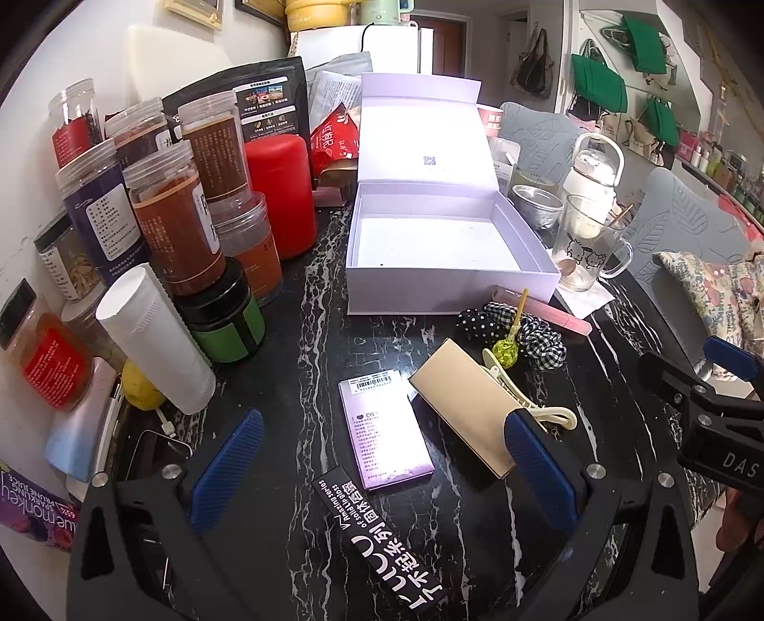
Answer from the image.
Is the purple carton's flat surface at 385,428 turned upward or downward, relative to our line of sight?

Upward.

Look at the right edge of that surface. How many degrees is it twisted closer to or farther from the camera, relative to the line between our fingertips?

Closer to the camera by 1 degree.

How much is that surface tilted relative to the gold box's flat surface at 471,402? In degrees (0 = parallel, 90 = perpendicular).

32 degrees.

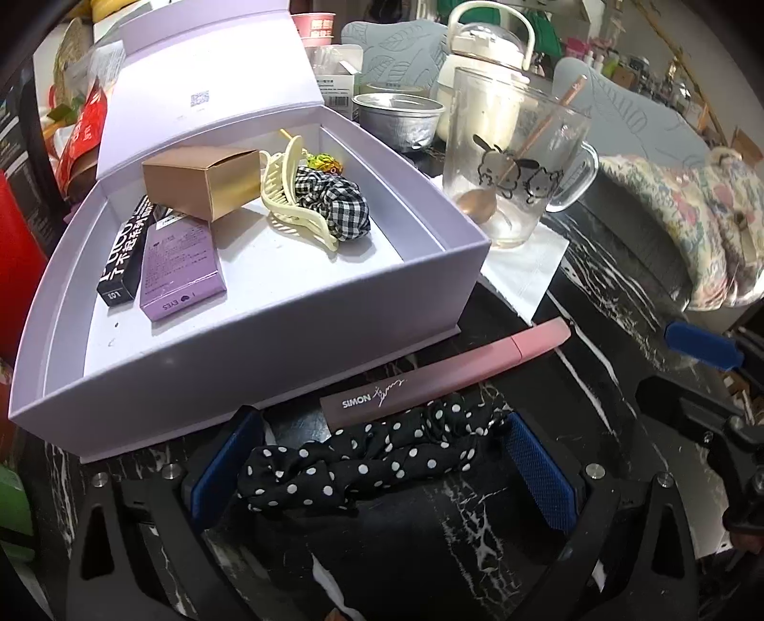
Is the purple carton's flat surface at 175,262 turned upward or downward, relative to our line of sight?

Upward.

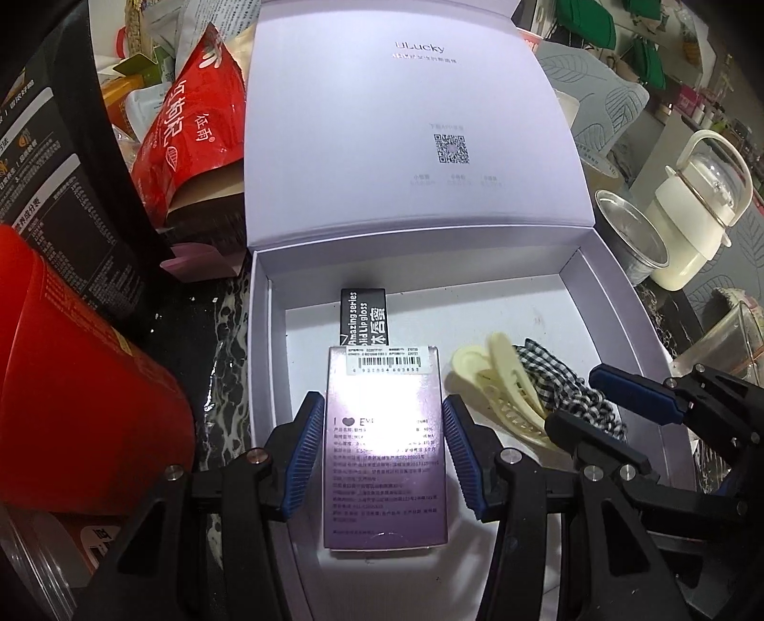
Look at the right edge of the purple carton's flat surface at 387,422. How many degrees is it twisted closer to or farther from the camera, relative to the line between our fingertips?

Farther from the camera by 5 degrees.

